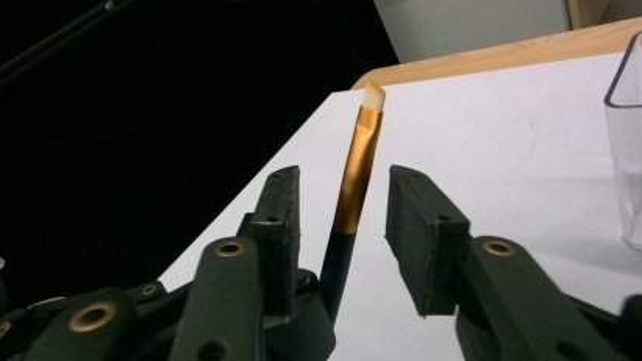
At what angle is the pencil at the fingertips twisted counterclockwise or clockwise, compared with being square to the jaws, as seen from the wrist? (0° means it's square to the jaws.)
Clockwise by 10°.
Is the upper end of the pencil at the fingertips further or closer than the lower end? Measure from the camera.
Closer.
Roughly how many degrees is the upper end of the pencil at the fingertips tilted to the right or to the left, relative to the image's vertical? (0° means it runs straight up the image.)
To the right by 13°.
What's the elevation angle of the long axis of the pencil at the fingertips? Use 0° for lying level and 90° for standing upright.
45°.
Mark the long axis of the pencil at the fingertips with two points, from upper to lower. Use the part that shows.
[378, 84] and [325, 320]
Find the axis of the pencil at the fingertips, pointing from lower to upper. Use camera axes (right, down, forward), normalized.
[0.18, -0.93, -0.31]
